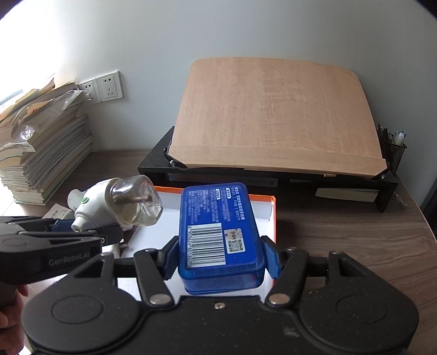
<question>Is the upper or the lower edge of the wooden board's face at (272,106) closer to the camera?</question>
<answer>lower</answer>
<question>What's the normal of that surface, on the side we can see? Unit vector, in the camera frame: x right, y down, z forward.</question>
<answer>[-0.15, -0.32, -0.93]</answer>
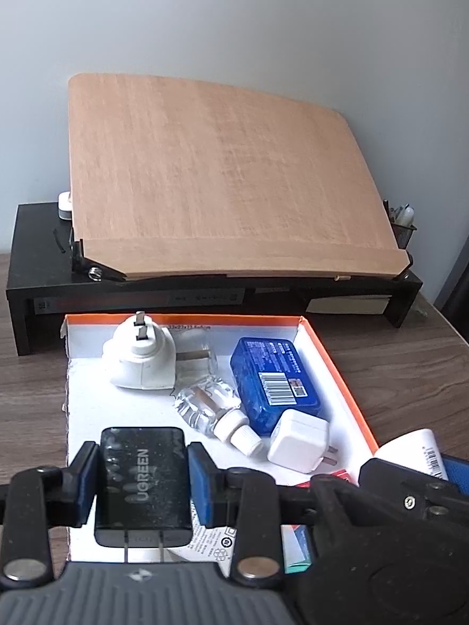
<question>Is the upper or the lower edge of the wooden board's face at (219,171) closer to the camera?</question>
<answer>lower</answer>
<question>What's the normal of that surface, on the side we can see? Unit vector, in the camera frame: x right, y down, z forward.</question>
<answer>[0.39, -0.30, -0.87]</answer>
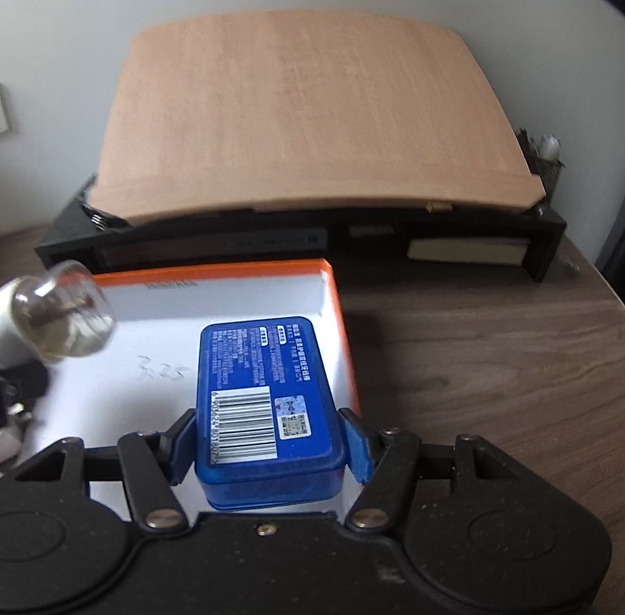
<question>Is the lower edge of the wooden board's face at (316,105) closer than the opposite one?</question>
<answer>yes</answer>
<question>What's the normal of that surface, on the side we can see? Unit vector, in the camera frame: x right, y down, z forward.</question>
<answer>[0.09, -0.19, -0.98]</answer>
